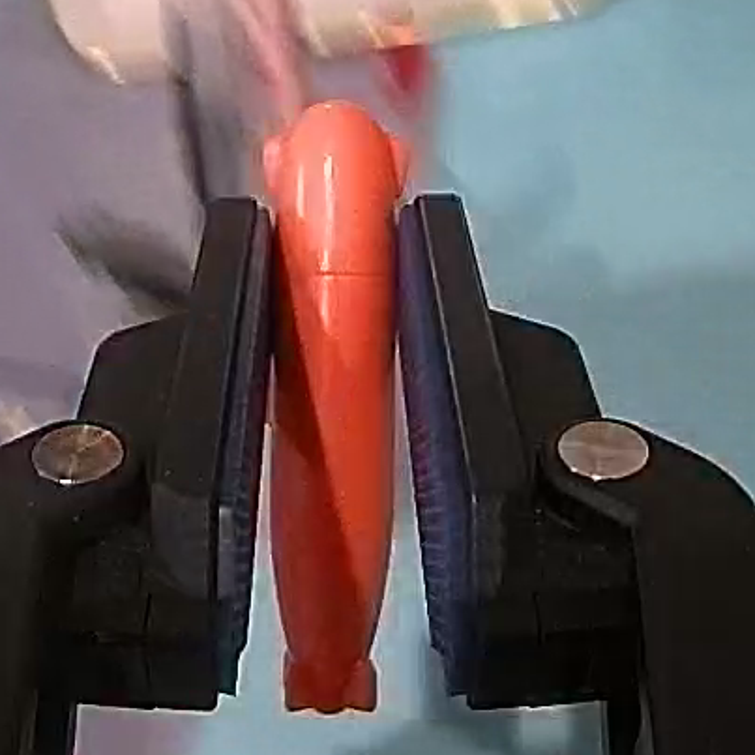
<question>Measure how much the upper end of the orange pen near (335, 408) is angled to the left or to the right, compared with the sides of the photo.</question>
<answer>0°</answer>
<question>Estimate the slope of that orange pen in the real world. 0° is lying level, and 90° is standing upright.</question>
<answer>31°</answer>
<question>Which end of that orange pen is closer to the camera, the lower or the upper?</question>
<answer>upper</answer>
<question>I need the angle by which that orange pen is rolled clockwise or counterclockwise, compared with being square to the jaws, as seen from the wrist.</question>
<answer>0°</answer>
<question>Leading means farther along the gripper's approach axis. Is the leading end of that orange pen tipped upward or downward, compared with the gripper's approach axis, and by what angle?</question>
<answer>59° up</answer>
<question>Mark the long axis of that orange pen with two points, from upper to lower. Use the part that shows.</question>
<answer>(337, 102) and (332, 711)</answer>
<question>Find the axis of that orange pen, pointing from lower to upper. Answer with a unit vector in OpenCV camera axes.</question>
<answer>(0.00, -0.99, -0.11)</answer>
